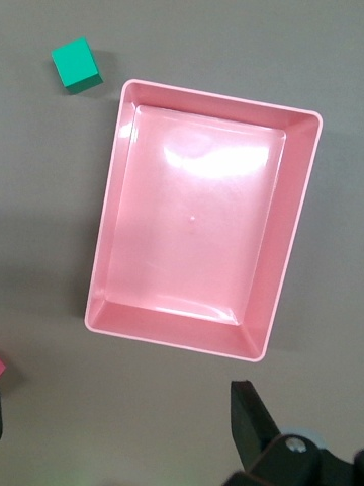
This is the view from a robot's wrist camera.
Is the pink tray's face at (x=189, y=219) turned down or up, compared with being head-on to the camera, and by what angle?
7° down.
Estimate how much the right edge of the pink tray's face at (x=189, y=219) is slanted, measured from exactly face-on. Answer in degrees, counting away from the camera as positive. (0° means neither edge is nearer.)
3
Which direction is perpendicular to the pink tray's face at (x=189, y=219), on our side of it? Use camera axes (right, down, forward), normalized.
[0.04, 0.18, -0.98]
